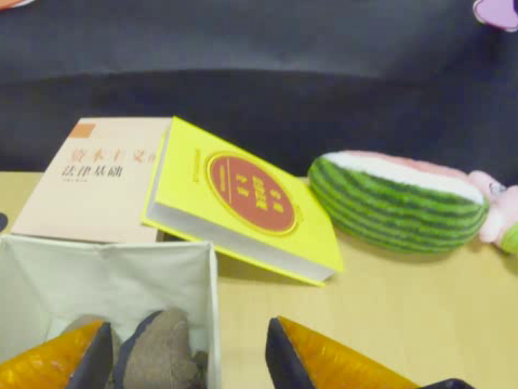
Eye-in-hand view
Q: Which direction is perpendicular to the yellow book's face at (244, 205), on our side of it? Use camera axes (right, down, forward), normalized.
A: x=0.62, y=-0.61, z=-0.48
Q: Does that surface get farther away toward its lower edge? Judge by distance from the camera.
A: nope
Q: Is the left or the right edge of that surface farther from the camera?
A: right
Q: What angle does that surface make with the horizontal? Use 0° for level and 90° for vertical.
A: 31°
